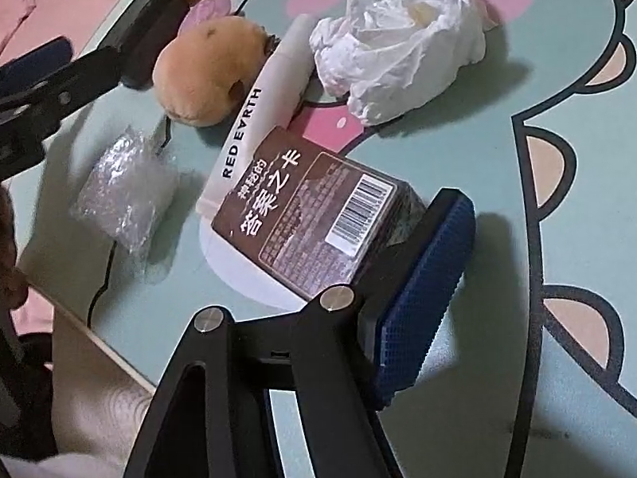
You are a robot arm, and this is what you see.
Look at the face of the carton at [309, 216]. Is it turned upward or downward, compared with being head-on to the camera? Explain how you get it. Normal (right, down, forward): [-0.52, -0.34, -0.78]
Result: up
